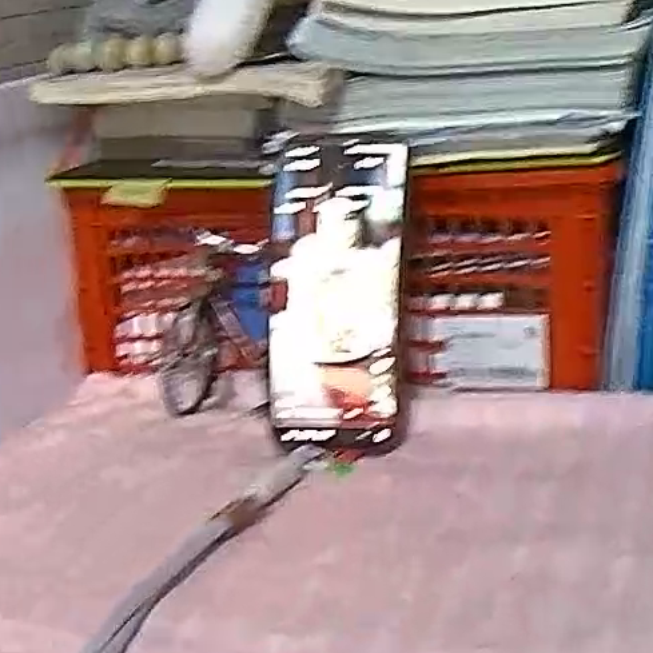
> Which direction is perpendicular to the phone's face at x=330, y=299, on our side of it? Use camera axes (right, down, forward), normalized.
x=-0.35, y=0.06, z=-0.93
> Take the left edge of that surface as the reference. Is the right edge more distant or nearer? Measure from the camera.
Nearer.
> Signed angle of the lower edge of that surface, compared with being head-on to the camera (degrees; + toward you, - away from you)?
-2
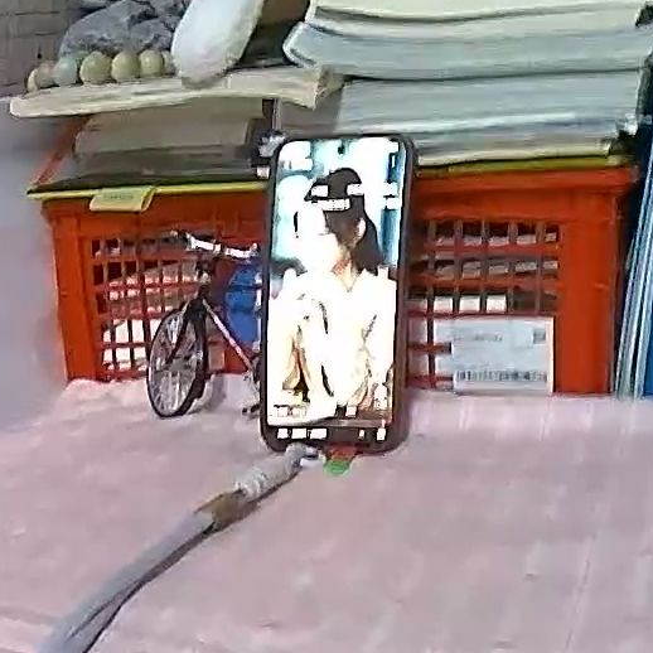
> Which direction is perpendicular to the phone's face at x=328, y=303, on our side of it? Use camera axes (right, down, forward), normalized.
x=-0.33, y=0.02, z=-0.94
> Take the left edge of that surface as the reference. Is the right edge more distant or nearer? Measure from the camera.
Nearer.
